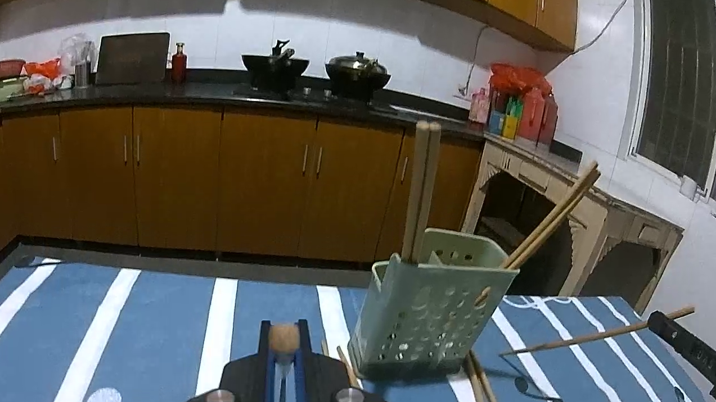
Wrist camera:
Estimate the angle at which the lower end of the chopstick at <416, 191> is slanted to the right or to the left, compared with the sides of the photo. 8 degrees left.
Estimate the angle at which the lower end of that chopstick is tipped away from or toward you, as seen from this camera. 45 degrees away.
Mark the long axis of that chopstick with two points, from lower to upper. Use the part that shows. <404, 262> and <423, 121>
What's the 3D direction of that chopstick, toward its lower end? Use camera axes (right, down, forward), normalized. [0.01, 0.70, 0.71]
